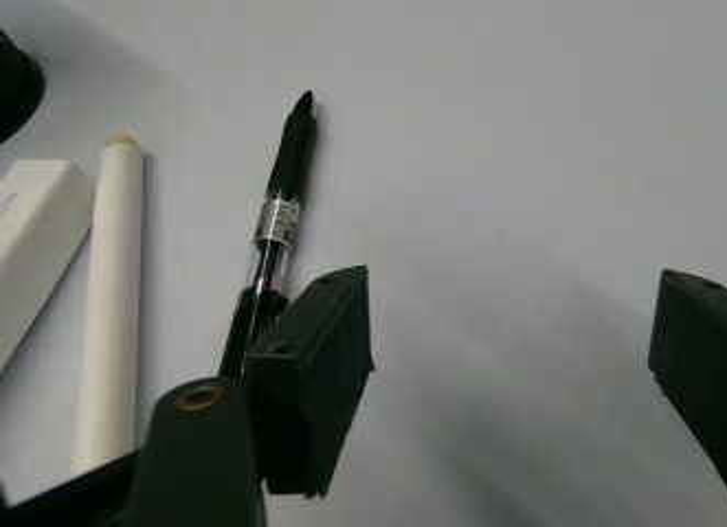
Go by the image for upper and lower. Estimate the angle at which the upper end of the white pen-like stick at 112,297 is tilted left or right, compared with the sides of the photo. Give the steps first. Ends: upper 122,135; lower 103,468
Result: right by 3 deg
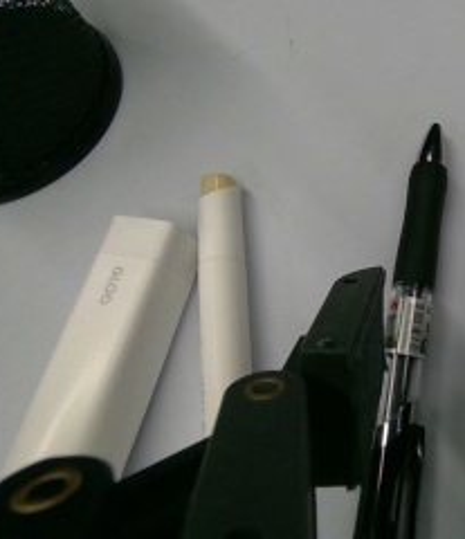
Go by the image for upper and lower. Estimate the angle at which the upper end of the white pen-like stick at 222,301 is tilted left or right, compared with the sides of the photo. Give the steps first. Ends: upper 219,173; lower 225,432
Result: left by 1 deg
